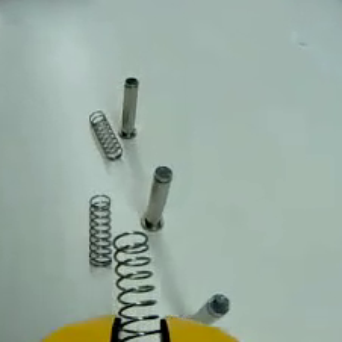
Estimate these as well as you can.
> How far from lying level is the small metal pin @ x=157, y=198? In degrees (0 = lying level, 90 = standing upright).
89°
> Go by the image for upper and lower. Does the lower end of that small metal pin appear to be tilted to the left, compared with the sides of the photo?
Yes
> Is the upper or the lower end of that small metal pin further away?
Lower
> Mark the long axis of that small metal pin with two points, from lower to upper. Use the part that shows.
x=150, y=231 and x=164, y=166
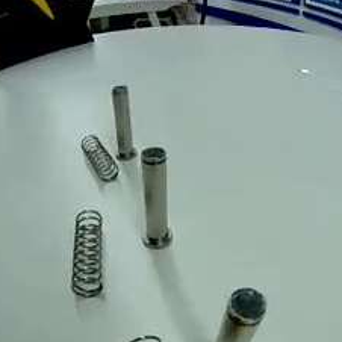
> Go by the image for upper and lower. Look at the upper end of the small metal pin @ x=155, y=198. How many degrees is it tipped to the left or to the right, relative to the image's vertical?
Left by 3°
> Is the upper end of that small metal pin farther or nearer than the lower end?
Nearer
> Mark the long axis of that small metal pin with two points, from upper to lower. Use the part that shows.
x=153, y=147 and x=157, y=249
